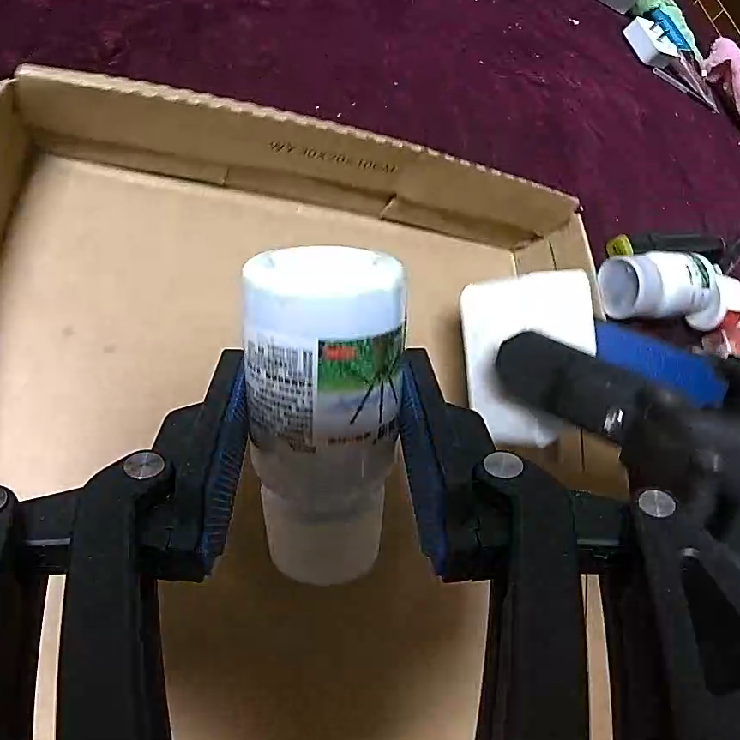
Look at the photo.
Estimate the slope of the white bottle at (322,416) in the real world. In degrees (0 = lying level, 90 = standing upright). 35 degrees.
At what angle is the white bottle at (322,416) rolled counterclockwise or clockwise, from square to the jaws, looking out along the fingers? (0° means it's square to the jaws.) 1 degree CCW.
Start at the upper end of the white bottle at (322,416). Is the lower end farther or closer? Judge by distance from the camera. Farther.
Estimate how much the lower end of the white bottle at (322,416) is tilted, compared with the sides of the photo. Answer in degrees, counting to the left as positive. 0
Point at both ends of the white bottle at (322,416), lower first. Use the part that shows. (323,584) and (321,246)
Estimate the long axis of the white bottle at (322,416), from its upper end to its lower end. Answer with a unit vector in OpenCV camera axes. x=-0.02, y=0.90, z=0.44
